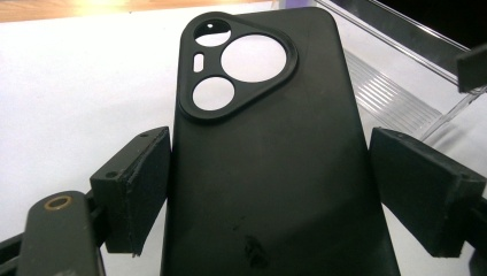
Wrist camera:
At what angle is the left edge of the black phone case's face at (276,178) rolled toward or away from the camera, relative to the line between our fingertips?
3 deg away from the camera.
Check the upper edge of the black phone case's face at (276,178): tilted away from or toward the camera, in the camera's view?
Away from the camera.
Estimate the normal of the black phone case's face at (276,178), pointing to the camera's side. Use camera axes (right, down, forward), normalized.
[-0.06, -0.37, -0.93]
